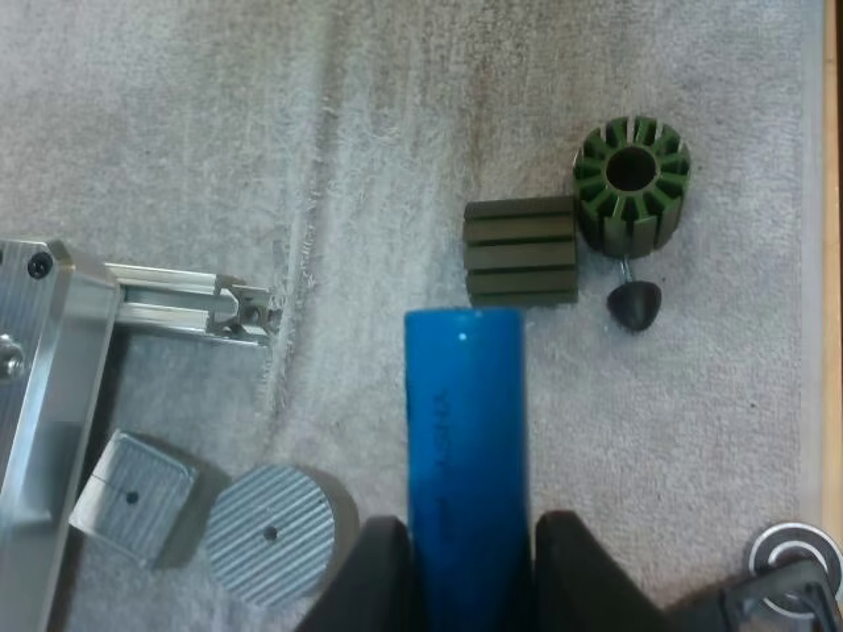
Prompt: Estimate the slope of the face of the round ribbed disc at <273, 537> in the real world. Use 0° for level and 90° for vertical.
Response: 0 degrees

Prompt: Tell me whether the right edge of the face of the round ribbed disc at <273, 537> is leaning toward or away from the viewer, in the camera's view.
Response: toward

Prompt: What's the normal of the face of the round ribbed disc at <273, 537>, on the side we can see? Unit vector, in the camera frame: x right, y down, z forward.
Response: x=-0.22, y=-0.23, z=-0.95

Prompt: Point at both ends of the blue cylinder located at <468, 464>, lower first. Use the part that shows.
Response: <475, 631> and <461, 309>

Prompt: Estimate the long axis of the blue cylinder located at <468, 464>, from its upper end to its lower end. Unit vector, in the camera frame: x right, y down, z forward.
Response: x=0.04, y=1.00, z=-0.07

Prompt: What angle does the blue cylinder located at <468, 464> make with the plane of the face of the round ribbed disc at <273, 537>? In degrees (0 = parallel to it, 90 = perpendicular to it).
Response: 10 degrees

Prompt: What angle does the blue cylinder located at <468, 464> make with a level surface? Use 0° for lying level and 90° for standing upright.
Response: 10 degrees

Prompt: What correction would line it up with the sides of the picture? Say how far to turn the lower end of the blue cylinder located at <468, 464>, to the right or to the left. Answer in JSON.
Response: {"turn": "left", "degrees": 2}

